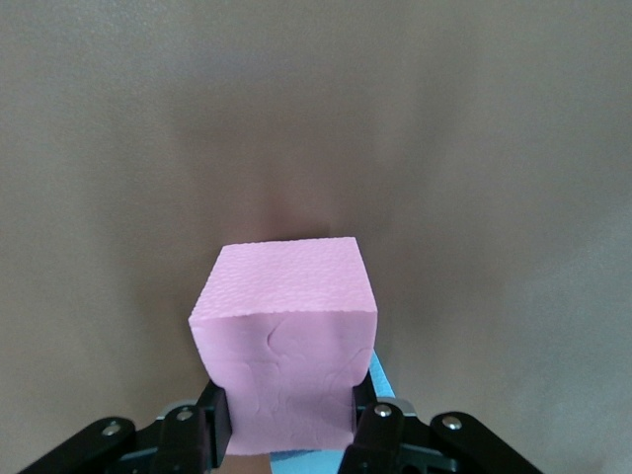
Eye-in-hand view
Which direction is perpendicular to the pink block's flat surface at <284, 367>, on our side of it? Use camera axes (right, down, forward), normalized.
(0.03, 0.42, -0.91)
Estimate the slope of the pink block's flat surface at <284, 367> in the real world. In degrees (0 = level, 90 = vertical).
7°
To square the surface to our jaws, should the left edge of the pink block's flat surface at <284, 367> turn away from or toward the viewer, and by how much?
Turn it 1° away from the viewer
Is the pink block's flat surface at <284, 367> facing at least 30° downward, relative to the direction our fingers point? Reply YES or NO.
NO
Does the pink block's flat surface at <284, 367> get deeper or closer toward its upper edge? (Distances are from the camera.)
Closer
